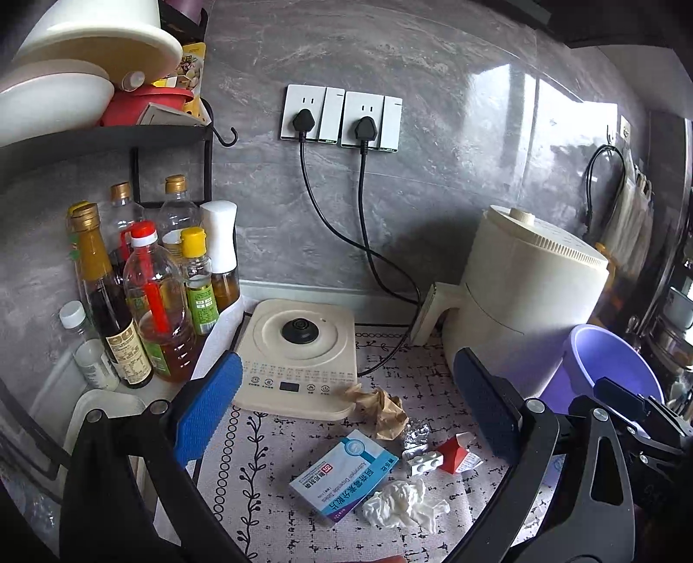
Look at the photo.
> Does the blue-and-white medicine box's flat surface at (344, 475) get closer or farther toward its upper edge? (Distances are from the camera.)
farther
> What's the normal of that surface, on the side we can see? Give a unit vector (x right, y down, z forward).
(0.14, -0.86, -0.49)
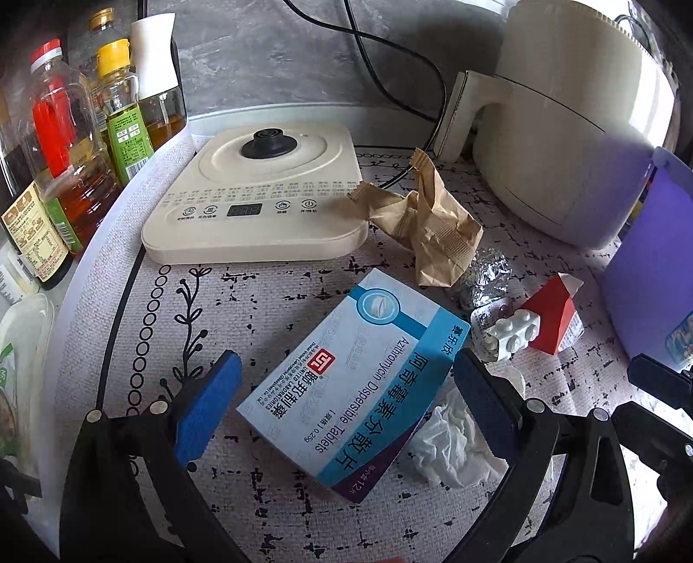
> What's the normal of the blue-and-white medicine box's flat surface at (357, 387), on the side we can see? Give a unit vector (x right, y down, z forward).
(0.08, -0.62, -0.78)
